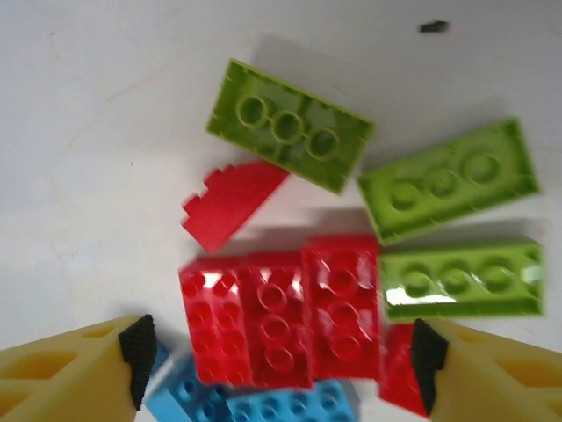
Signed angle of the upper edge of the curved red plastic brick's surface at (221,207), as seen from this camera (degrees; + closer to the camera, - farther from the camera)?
14

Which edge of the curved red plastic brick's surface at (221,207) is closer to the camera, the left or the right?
The right edge.

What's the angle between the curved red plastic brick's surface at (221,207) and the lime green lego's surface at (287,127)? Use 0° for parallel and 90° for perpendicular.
2 deg.

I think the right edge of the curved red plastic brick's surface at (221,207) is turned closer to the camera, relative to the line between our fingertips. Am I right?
Yes.

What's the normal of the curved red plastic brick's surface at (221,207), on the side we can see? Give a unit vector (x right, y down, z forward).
[-0.22, 0.23, -0.95]

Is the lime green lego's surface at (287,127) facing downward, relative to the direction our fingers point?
No.

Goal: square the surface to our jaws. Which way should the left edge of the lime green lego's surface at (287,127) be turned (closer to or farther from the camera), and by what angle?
Turn it closer to the camera by 11 deg.

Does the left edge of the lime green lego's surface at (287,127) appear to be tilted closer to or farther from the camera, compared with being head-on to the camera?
Farther from the camera.

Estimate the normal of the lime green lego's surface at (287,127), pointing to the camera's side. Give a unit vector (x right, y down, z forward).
[-0.20, 0.20, -0.96]

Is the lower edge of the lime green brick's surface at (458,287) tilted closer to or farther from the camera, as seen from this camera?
Farther from the camera.

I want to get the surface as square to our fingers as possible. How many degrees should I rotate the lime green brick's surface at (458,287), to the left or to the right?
Turn it to the right by 12 deg.

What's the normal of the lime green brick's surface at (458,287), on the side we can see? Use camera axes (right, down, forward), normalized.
[-0.20, 0.20, -0.96]

